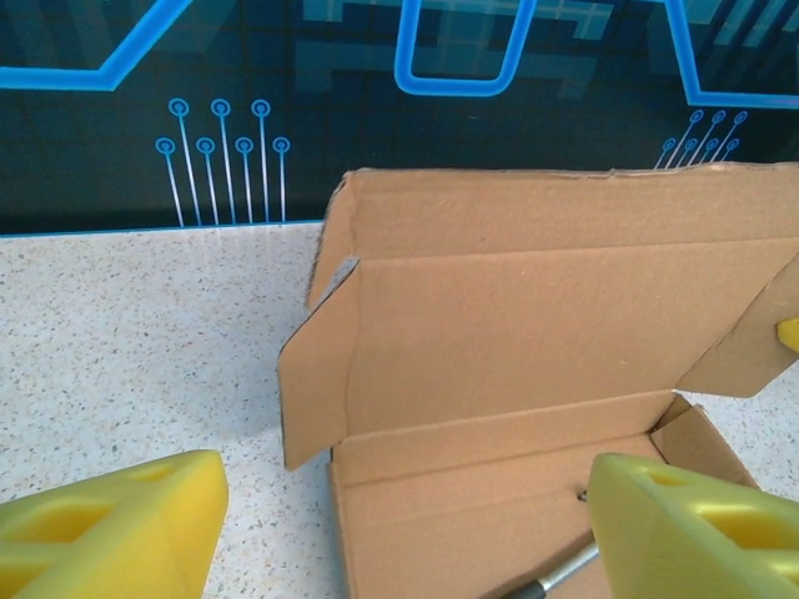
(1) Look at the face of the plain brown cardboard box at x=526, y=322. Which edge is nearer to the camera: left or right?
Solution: the left edge
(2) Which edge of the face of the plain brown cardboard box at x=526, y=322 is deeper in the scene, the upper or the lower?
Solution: the lower edge
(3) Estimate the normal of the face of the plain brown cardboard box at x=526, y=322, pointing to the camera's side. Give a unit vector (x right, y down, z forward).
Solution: [0.23, 0.70, -0.67]
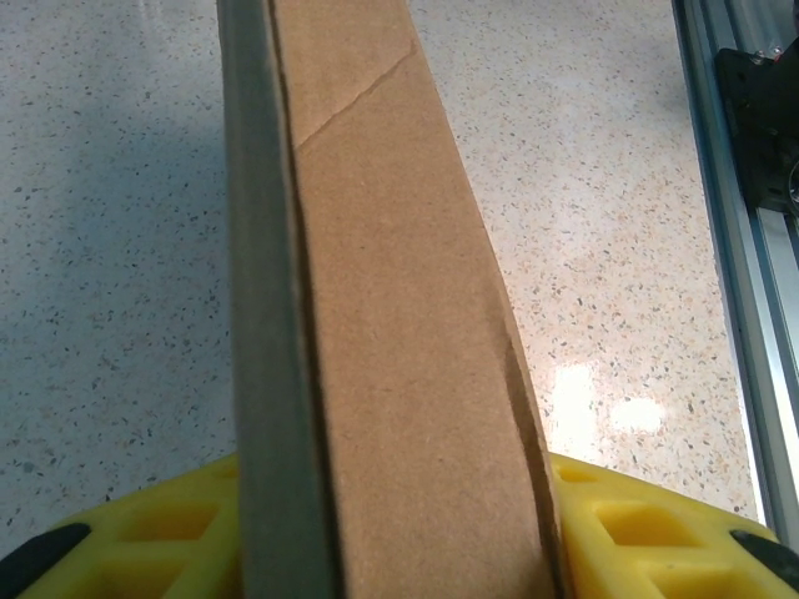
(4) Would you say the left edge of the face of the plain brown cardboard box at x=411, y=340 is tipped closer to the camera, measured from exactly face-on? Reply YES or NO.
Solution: YES
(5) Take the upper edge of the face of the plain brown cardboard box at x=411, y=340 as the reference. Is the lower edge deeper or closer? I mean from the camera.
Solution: closer
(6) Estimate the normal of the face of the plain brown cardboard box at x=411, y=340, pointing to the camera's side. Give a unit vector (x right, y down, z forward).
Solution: [0.31, -0.44, -0.85]
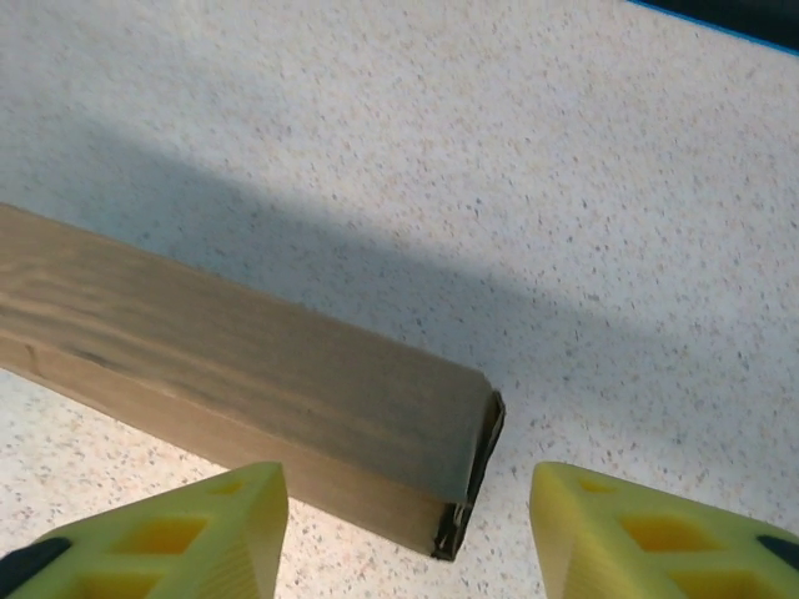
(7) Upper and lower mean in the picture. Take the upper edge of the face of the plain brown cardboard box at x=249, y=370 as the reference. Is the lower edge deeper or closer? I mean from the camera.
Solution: closer
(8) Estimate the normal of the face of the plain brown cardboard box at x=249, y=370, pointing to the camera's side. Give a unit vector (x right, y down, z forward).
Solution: [0.08, -0.74, -0.67]
